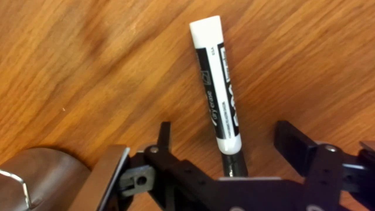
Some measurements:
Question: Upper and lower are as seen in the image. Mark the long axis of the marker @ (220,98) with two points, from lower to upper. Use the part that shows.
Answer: (238,177) and (202,19)

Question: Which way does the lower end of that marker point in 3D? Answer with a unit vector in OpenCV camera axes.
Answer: [0.26, 0.92, 0.30]

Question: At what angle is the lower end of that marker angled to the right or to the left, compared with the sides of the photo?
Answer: 13 degrees right

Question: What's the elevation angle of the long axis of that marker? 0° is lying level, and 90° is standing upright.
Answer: 1 degree

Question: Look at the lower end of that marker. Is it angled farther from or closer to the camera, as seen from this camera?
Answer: Farther

